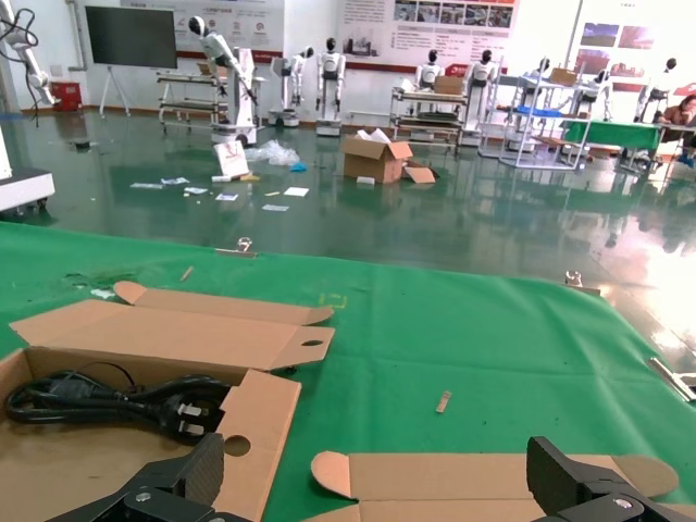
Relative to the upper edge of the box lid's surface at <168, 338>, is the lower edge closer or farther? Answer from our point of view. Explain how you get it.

Normal (right, down, forward): (0.11, -0.99, -0.10)
Result: Closer.

